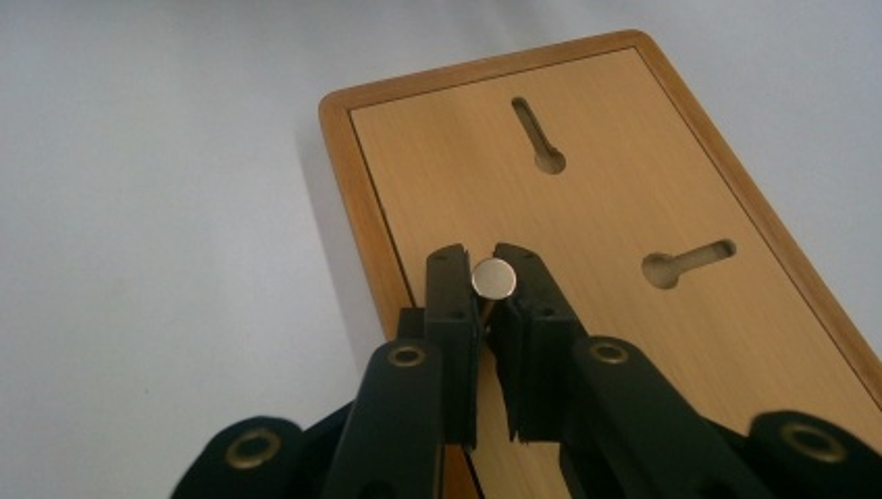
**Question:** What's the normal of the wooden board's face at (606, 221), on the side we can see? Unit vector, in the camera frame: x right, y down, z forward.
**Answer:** x=0.07, y=-0.36, z=-0.93

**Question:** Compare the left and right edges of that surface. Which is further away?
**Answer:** Right.

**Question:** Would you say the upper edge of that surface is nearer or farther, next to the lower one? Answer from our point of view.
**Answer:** Farther.

